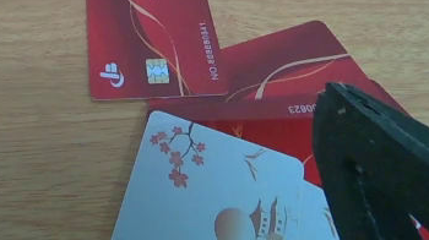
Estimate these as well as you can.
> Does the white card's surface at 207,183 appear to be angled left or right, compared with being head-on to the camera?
right
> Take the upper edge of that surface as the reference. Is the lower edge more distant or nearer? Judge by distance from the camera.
nearer
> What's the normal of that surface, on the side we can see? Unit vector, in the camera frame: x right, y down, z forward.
x=0.19, y=-0.41, z=-0.89
